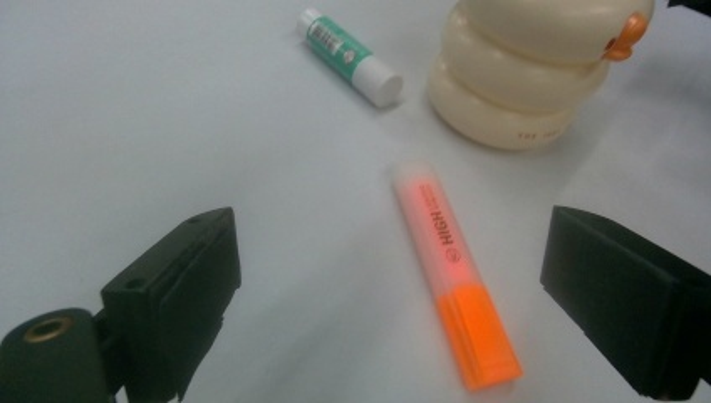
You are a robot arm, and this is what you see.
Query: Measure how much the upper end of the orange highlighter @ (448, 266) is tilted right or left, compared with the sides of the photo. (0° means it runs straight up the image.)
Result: Left by 21 deg
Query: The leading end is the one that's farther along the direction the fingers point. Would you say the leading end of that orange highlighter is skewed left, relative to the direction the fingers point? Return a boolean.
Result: True
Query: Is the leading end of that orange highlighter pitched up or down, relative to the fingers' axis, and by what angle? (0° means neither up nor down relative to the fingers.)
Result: Up by 37 deg
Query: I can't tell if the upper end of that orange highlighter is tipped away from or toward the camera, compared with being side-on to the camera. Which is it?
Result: Away
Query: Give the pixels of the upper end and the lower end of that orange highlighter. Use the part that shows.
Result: (409, 163) and (494, 384)
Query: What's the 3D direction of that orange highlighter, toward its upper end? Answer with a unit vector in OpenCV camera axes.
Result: [-0.21, -0.80, 0.56]
